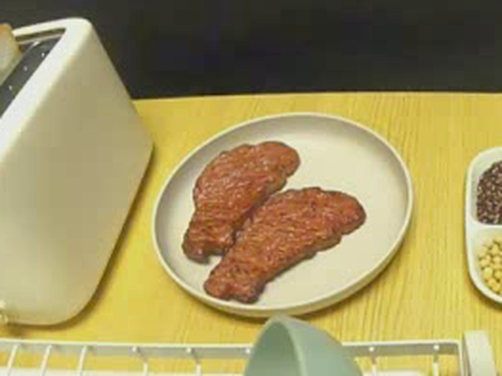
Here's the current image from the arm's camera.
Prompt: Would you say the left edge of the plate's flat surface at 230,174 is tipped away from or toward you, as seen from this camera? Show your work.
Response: Normal (right, down, forward): (-0.20, -0.63, -0.75)
Result: Away from me.

